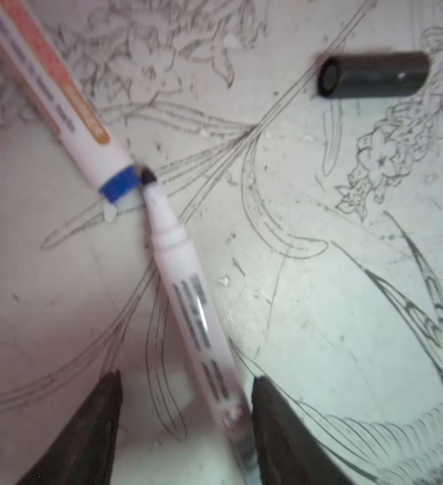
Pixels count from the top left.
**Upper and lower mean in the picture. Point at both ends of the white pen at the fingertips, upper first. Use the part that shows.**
(x=144, y=168) and (x=254, y=480)

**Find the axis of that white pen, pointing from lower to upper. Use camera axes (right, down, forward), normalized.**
[-0.34, -0.93, -0.11]

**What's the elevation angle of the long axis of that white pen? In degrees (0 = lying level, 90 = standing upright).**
5 degrees

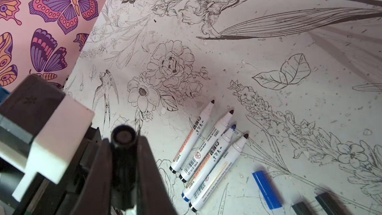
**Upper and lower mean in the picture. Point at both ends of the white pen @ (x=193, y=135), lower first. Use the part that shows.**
(x=172, y=172) and (x=214, y=100)

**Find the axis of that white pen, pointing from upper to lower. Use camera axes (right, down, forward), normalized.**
[-0.54, 0.83, 0.12]

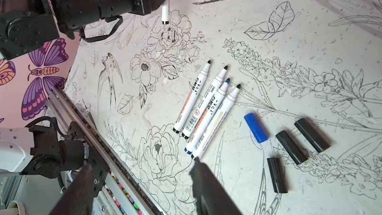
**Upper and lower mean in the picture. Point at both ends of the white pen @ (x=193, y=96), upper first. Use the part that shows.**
(x=210, y=60) and (x=175, y=132)

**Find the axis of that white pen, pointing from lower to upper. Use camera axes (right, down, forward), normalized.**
[0.46, -0.87, -0.18]

